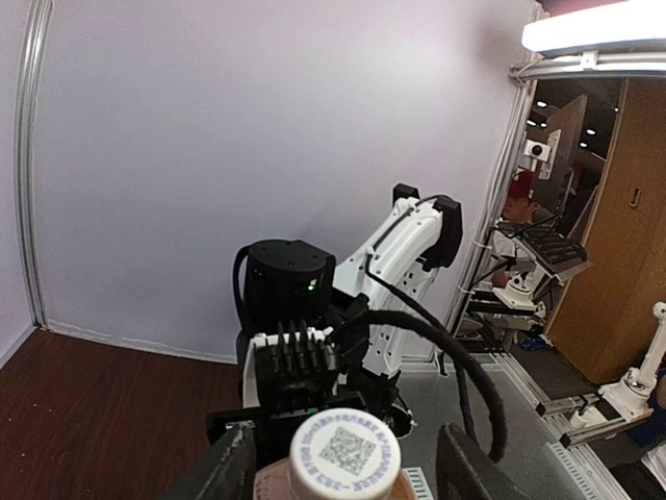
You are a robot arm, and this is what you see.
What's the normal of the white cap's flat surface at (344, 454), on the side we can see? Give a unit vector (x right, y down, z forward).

x=0.13, y=-0.84, z=-0.52

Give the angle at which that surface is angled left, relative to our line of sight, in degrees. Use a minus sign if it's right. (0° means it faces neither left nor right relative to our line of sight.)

-9

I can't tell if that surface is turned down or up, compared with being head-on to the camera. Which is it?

up

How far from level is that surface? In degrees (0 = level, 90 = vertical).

13 degrees

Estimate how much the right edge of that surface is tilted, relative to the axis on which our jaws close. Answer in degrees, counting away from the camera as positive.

8

